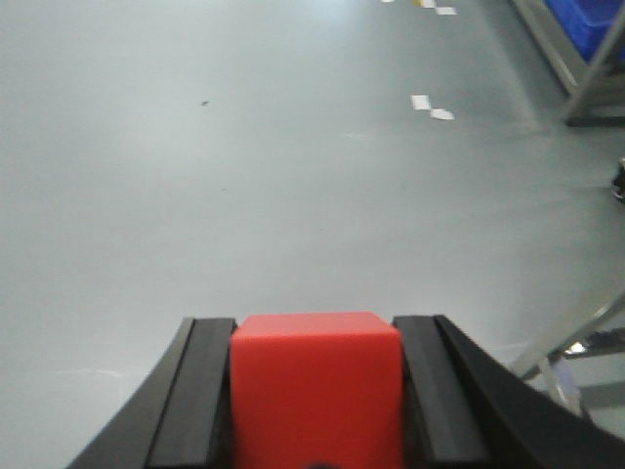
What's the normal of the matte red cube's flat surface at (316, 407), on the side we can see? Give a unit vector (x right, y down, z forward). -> x=0.08, y=0.12, z=-0.99
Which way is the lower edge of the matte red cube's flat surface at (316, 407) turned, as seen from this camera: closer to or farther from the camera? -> farther
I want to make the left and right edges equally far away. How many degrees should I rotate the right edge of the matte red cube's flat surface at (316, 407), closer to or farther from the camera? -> turn it closer to the camera by 5°
